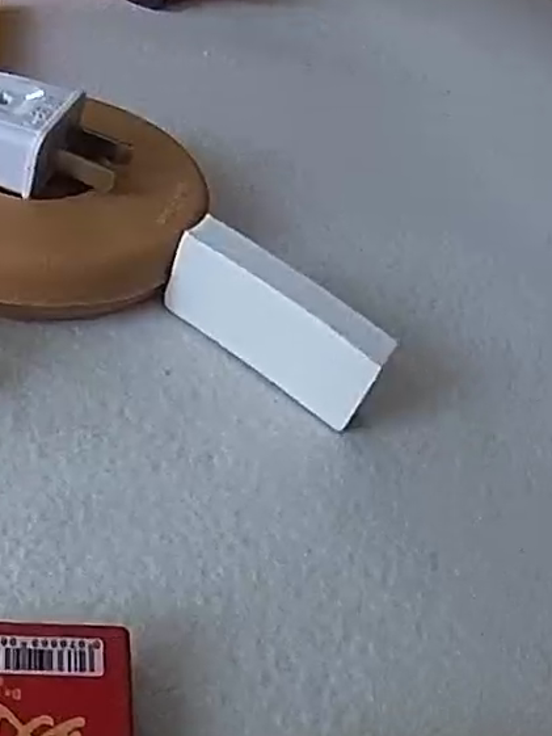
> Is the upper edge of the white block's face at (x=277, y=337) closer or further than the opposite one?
closer
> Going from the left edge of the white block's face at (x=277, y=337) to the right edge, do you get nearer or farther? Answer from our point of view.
nearer
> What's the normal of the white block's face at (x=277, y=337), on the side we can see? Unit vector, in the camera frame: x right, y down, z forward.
x=-0.49, y=0.49, z=-0.72
